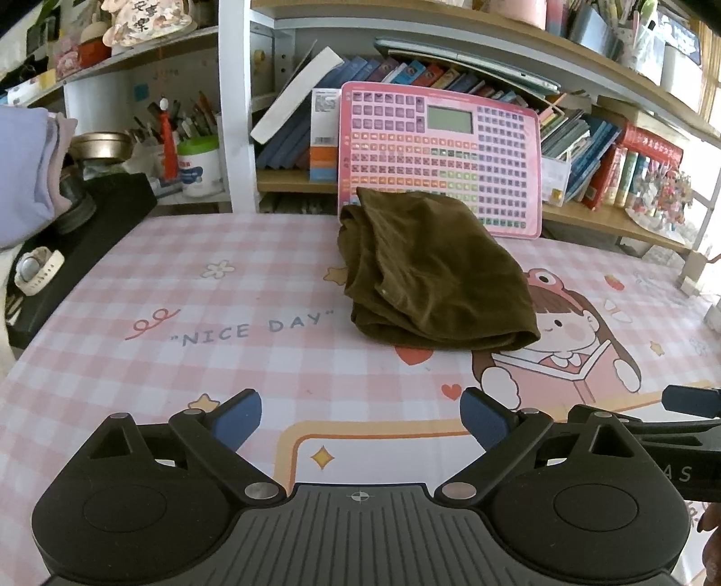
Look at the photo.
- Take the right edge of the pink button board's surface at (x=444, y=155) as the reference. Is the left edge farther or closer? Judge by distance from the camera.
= Closer.
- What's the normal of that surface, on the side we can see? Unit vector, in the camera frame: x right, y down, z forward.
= (0.09, 0.18, -0.98)
